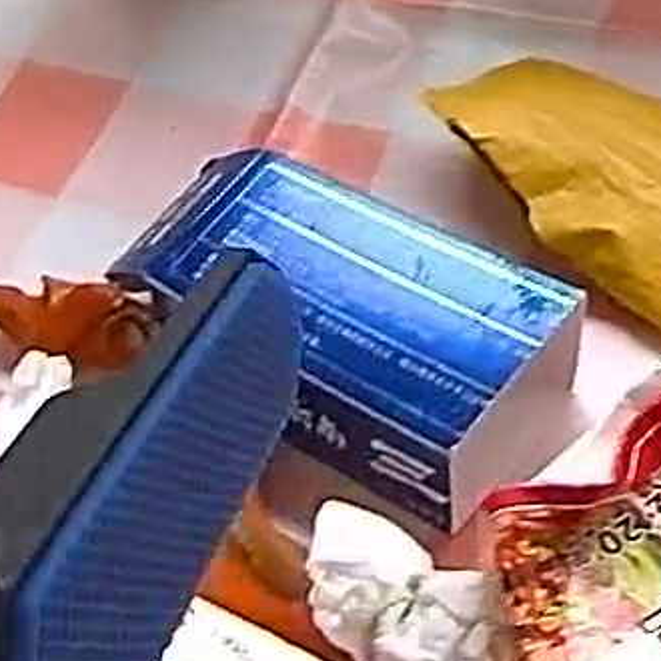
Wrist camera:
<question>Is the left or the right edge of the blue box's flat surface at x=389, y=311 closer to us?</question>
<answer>right</answer>
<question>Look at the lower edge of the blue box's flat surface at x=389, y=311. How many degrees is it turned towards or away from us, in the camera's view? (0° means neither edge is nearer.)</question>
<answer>towards by 35 degrees</answer>
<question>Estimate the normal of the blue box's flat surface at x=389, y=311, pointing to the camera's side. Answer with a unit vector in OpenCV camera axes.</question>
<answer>x=-0.25, y=-0.55, z=-0.80</answer>
